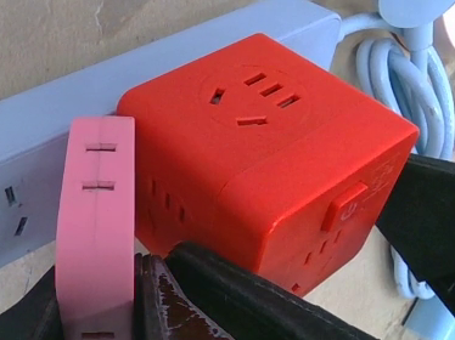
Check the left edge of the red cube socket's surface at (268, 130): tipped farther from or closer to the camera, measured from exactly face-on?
Closer to the camera
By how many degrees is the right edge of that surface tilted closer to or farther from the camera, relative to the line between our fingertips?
1° closer to the camera
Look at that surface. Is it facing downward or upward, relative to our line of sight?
Upward
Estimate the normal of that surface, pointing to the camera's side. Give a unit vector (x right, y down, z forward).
(0.11, -0.68, -0.73)
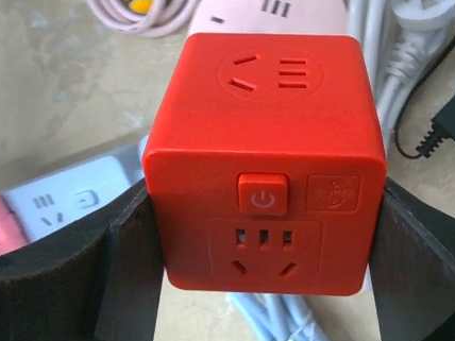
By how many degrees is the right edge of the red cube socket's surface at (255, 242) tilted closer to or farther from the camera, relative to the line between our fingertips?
2° closer to the camera
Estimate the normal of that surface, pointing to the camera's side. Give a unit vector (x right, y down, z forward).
(-0.11, 0.68, -0.73)
